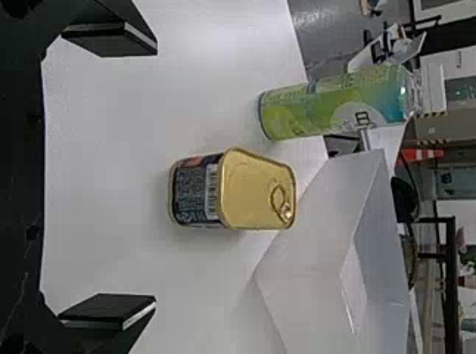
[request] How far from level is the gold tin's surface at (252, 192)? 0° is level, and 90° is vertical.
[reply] 2 degrees
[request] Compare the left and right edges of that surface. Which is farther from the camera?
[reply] Right
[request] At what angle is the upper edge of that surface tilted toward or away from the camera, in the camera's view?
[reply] Away by 4 degrees
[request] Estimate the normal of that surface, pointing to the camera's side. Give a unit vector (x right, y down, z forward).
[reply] (0.79, -0.07, -0.61)
